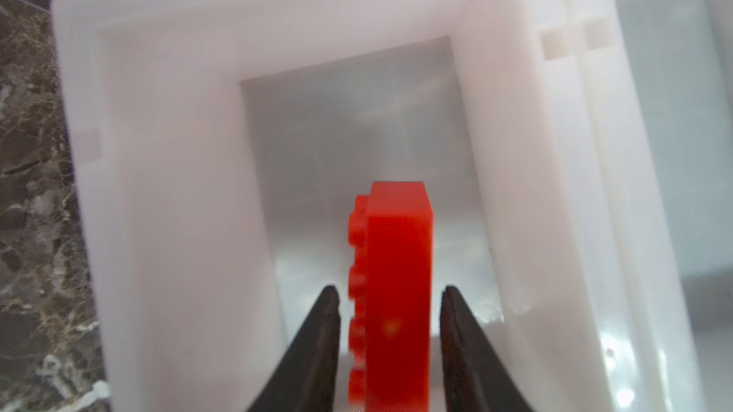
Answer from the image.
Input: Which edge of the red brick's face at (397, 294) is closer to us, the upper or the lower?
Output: upper
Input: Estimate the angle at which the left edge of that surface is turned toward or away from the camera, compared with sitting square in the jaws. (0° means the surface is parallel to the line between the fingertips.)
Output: toward by 1°
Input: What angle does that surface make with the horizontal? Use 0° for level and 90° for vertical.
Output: 5°
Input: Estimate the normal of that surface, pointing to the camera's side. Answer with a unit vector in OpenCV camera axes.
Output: x=-0.03, y=0.12, z=-0.99
